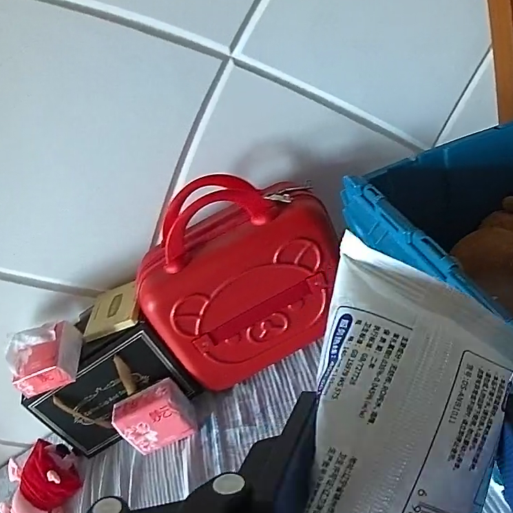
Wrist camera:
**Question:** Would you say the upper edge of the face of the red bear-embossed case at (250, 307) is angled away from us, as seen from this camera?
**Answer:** No.

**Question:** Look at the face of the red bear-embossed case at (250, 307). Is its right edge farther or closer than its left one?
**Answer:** Farther.

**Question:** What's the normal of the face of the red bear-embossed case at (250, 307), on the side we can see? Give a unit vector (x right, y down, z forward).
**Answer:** (0.23, 0.45, -0.87)

